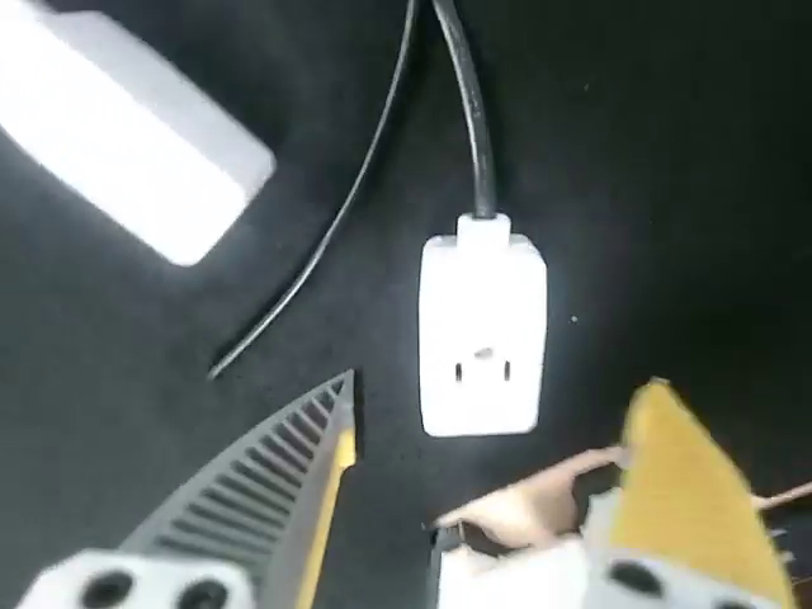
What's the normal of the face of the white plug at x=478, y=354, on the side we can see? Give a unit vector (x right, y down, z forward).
[0.02, 0.45, -0.89]
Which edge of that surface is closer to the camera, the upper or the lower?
Upper.
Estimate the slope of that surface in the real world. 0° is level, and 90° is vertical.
3°.
